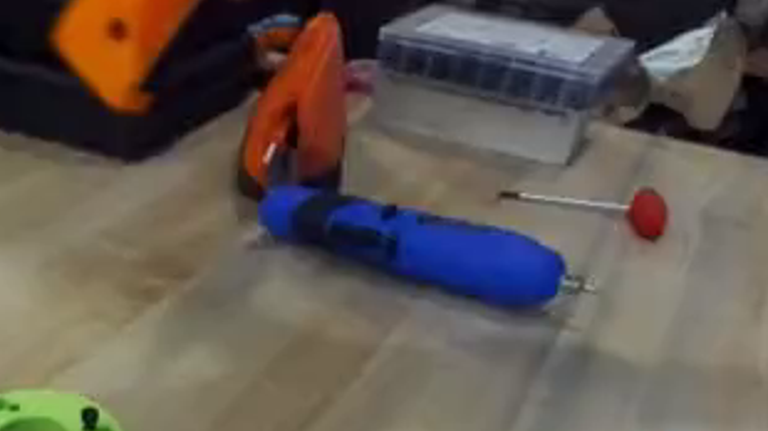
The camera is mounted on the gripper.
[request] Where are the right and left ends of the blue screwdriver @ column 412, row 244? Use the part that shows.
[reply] column 570, row 293 and column 262, row 199
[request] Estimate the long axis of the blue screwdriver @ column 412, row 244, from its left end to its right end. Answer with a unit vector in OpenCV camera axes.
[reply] [0.91, 0.28, -0.31]
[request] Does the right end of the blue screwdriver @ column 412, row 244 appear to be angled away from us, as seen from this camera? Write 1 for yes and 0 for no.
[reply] 0
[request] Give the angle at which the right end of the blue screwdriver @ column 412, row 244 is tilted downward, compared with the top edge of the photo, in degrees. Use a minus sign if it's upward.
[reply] 17
